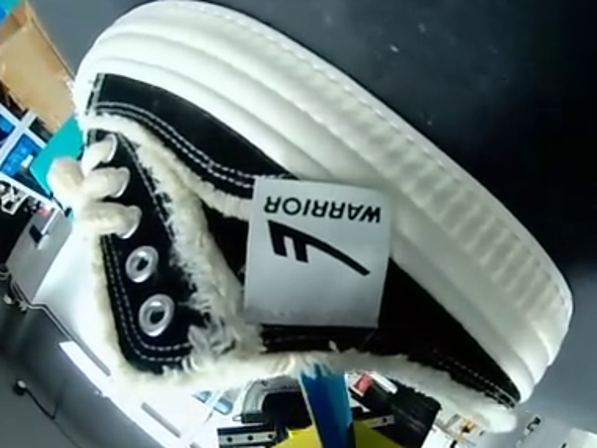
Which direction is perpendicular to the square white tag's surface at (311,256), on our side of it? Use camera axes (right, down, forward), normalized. [0.01, -0.10, -0.99]
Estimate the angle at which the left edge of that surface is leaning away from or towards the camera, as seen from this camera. 3 deg towards
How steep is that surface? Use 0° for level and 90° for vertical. 79 deg
